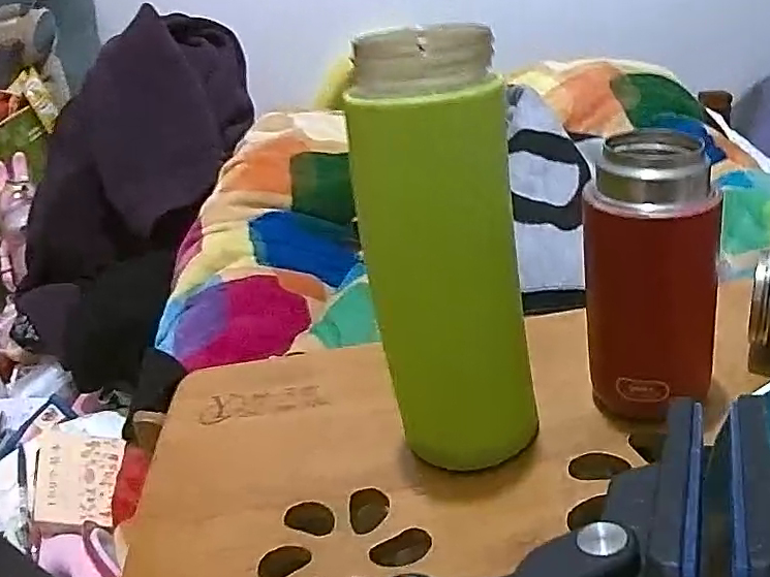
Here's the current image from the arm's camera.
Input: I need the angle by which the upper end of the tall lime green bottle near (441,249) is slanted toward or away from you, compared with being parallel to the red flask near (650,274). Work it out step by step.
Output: Ends: upper (426,27); lower (479,469)
Axis, lower to upper (right, down, forward): (-0.17, -0.88, -0.44)
Other ends: upper (659,130); lower (643,418)
Other axis, lower to upper: (-0.11, -0.91, -0.40)
Result: Toward by 3 deg.
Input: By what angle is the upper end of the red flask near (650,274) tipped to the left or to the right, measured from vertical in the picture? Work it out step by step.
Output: Ends: upper (659,130); lower (643,418)
Result: Right by 3 deg.
